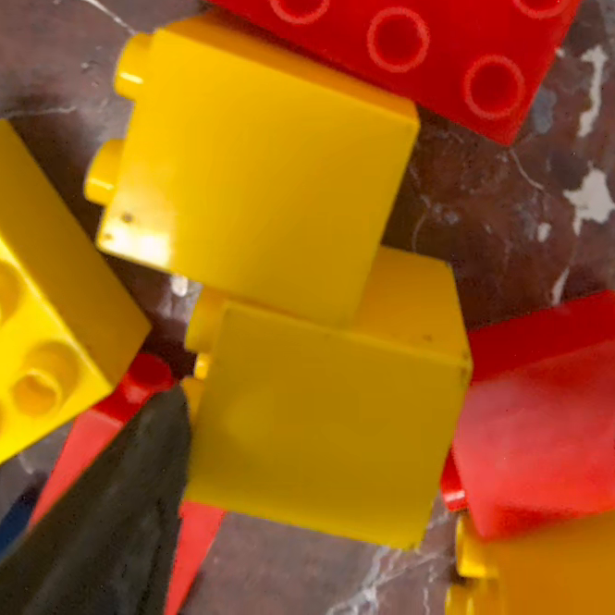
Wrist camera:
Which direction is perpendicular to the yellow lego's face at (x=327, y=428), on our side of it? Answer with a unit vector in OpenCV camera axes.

(-0.09, 0.47, -0.88)

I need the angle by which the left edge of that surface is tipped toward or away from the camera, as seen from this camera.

4° away

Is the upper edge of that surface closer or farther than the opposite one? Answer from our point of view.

closer

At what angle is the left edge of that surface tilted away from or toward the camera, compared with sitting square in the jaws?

2° toward

